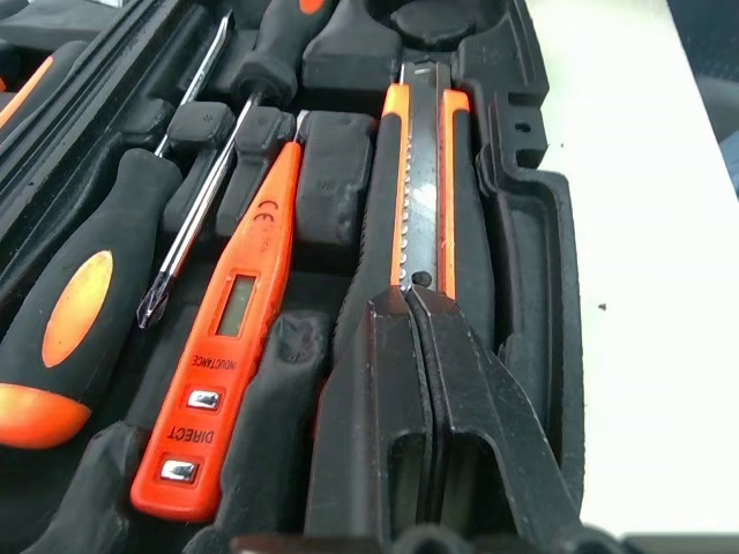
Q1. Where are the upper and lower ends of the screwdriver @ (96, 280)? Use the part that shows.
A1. (165, 135) and (16, 447)

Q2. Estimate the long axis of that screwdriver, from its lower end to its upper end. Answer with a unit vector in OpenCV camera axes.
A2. x=0.07, y=-0.83, z=0.56

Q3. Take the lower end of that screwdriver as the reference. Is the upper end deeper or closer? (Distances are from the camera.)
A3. Deeper.

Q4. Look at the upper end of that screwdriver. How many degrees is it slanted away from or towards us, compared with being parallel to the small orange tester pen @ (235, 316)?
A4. 4 degrees away from us.

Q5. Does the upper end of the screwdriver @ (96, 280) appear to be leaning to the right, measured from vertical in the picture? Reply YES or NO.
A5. YES

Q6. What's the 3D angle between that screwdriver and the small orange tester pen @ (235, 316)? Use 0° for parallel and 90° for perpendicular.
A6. 5 degrees.

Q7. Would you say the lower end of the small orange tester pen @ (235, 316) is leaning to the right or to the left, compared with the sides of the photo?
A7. To the left.

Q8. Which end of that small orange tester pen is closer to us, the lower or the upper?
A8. The lower end.

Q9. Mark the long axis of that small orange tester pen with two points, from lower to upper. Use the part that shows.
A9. (164, 518) and (298, 139)

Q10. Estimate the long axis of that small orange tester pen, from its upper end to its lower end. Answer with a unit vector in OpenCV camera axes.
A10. x=-0.15, y=0.83, z=-0.54

